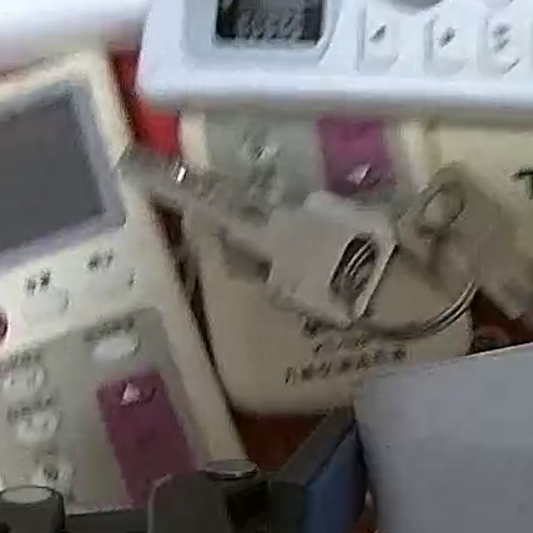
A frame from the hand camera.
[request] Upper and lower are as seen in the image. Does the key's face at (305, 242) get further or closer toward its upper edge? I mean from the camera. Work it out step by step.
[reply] Normal (right, down, forward): x=-0.03, y=-0.21, z=-0.98
Result: further
